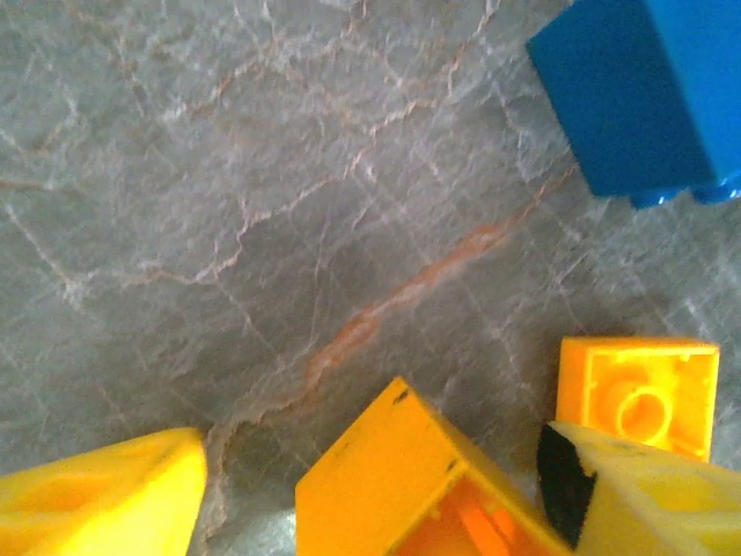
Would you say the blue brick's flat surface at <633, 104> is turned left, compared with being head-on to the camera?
Yes.
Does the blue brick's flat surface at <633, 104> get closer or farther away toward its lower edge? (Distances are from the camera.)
Farther away.
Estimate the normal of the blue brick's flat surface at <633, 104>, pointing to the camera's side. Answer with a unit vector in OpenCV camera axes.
x=-0.86, y=0.49, z=-0.11
